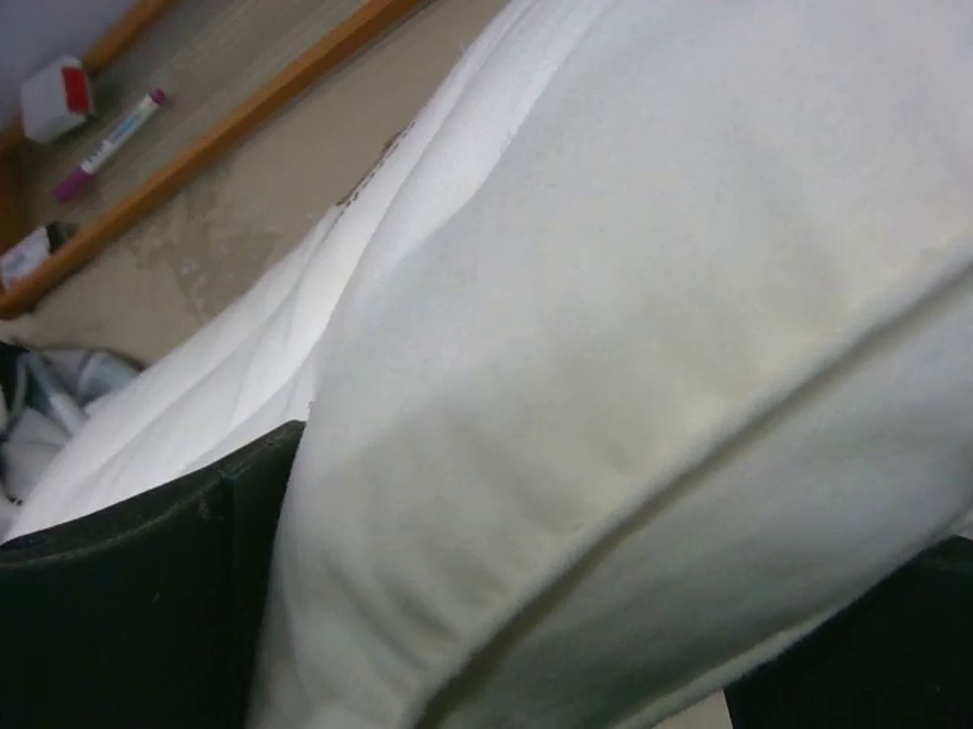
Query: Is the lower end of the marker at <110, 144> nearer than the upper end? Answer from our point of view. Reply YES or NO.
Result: NO
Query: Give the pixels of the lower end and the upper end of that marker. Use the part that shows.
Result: <57, 200> and <162, 91>
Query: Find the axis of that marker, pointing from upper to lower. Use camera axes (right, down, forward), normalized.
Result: [-0.80, 0.52, 0.30]
